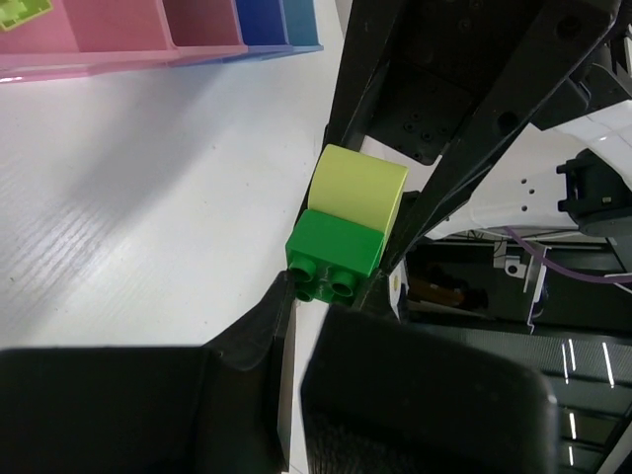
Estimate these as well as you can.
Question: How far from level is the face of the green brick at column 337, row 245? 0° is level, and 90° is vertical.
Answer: 71 degrees.

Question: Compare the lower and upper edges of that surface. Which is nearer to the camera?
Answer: The lower edge.

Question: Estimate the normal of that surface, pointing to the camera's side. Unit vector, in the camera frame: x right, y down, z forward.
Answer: x=-0.01, y=-0.56, z=-0.83

